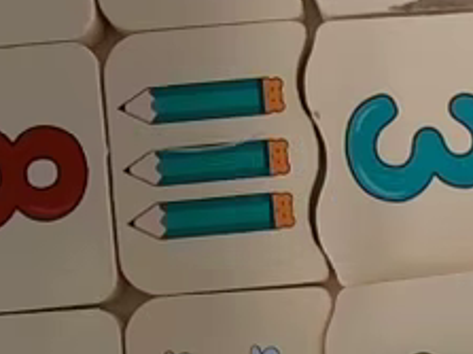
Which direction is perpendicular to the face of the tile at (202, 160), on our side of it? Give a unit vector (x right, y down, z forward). [-0.13, -0.20, -0.97]
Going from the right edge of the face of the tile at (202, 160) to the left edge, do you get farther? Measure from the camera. Yes
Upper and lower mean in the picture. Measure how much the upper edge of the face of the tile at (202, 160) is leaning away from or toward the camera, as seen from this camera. 13° away
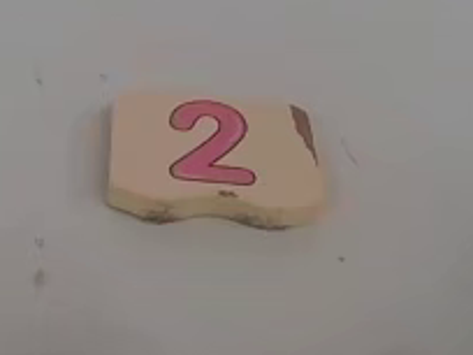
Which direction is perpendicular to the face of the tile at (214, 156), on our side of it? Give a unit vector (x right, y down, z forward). [0.18, -0.75, -0.63]
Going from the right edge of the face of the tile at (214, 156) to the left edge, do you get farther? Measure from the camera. No
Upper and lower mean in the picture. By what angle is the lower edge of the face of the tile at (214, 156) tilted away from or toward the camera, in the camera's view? 51° toward
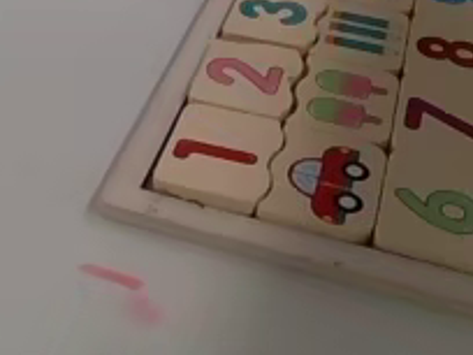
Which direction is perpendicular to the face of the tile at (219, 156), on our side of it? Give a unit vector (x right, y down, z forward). [0.10, -0.77, -0.63]
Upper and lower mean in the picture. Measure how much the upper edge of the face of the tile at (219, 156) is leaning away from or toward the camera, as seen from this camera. 52° away
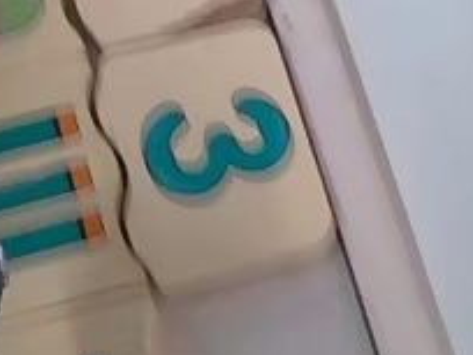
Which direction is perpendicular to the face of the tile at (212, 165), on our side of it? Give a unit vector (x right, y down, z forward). [0.06, -0.32, -0.94]
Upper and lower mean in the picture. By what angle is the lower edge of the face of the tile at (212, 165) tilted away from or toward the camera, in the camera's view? 20° toward
